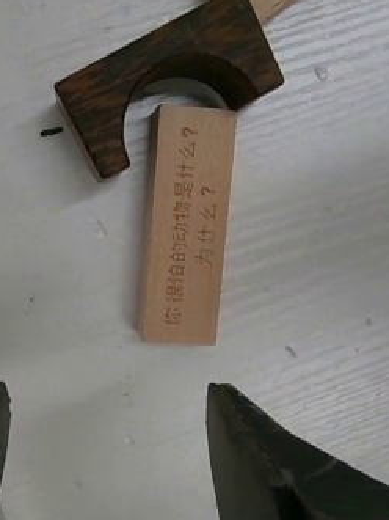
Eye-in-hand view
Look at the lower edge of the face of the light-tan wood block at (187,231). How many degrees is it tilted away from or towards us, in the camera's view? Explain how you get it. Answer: Normal (right, down, forward): (0.19, 0.07, -0.98)
Result: away by 2 degrees
